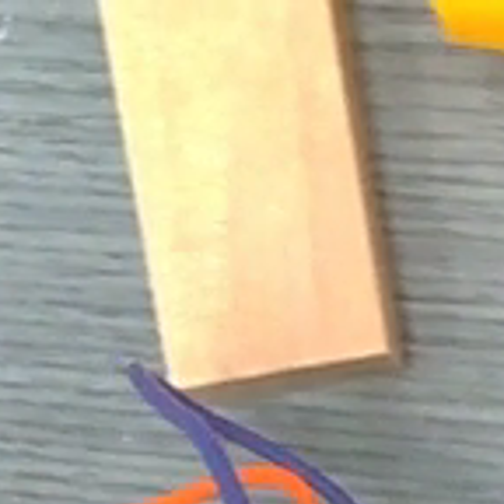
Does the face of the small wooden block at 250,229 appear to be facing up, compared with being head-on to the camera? Yes.
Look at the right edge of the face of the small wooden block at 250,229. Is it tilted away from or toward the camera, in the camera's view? Toward the camera.
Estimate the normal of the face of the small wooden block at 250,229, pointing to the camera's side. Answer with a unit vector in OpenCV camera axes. (-0.26, -0.23, -0.94)
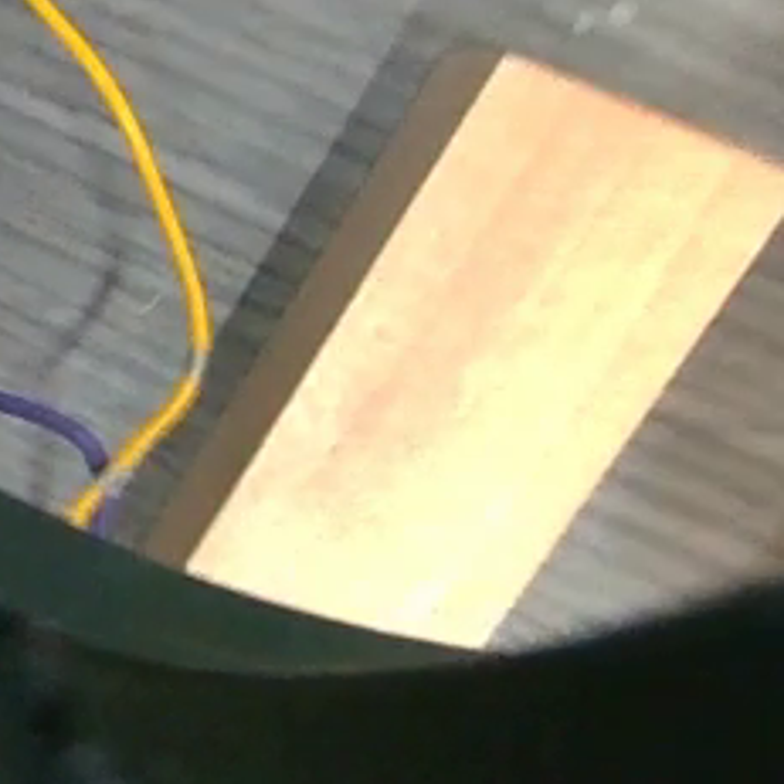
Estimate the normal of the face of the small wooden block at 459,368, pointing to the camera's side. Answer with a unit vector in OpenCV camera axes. (0.29, 0.21, -0.93)
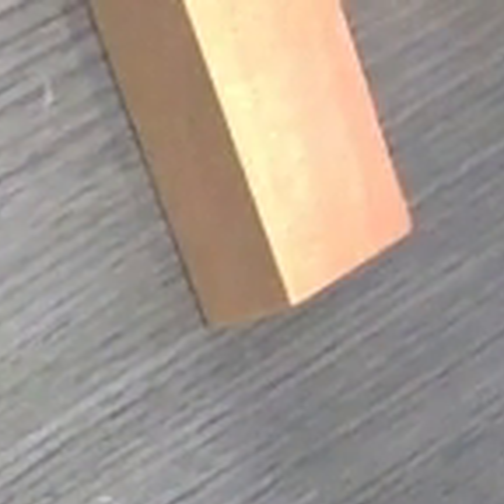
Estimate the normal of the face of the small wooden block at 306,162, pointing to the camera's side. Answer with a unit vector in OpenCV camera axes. (0.76, -0.20, -0.62)
